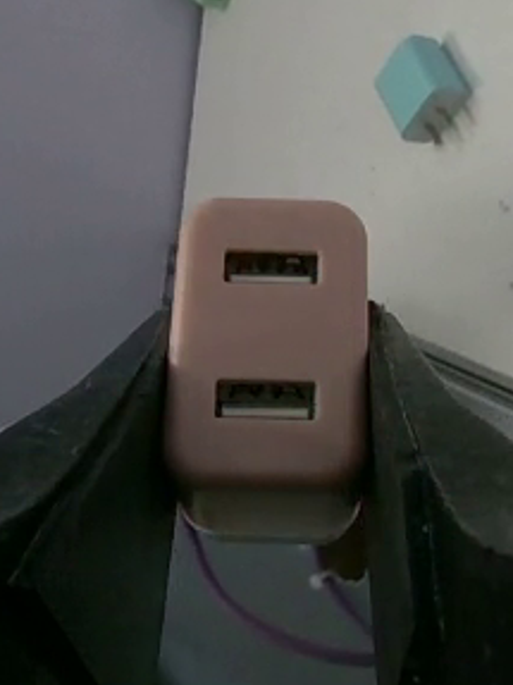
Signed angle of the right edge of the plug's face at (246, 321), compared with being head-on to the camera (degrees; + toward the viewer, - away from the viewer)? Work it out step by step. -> Normal (right, down, forward): [-0.05, -0.27, -0.96]
Result: 3
